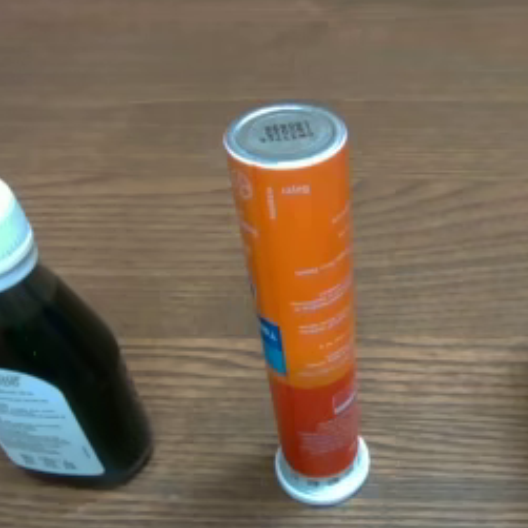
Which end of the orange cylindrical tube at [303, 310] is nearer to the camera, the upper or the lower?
upper
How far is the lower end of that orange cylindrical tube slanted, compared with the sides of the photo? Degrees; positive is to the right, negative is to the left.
7
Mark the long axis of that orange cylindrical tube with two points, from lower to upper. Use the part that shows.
[327, 504] and [278, 104]
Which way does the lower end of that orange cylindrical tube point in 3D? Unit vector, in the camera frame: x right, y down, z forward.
x=0.12, y=0.77, z=0.63
